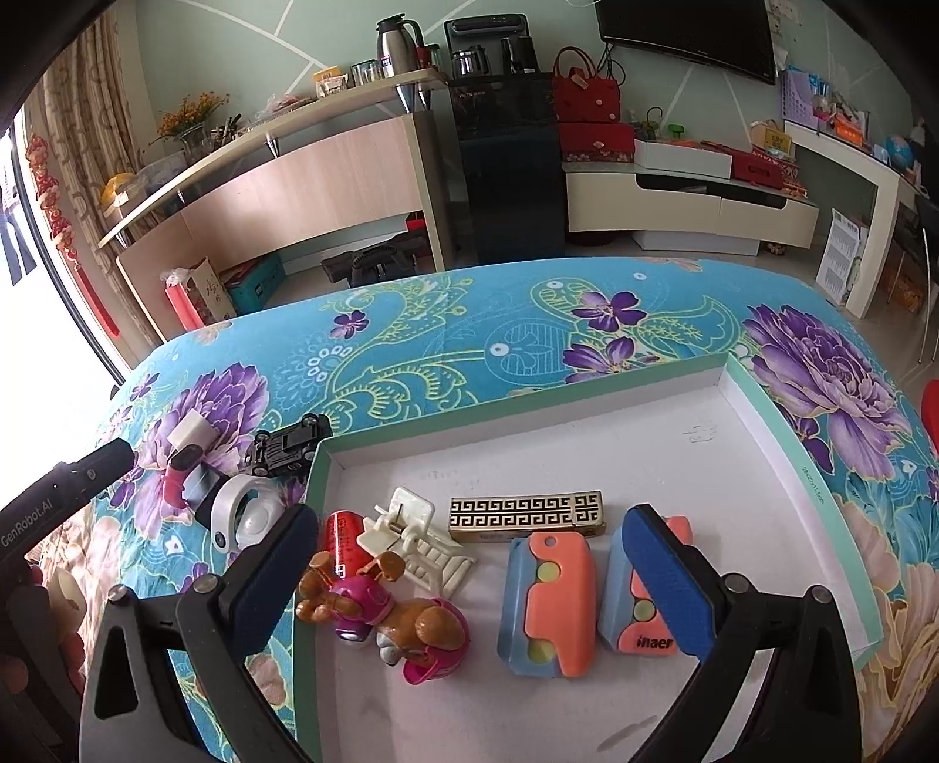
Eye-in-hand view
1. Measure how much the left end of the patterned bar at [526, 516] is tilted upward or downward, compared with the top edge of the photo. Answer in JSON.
{"direction": "down", "degrees": 6}
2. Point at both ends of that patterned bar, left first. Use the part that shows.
[449, 523] and [604, 506]
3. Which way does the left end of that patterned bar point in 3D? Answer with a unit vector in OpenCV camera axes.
[-0.98, 0.14, 0.14]
